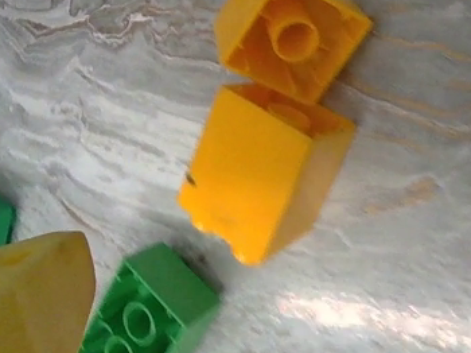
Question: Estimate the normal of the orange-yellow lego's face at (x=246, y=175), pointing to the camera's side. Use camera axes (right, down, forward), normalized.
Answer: (-0.56, 0.19, -0.81)

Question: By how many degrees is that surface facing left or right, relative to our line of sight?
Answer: 34 degrees left

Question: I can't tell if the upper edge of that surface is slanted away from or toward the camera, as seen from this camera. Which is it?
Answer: toward

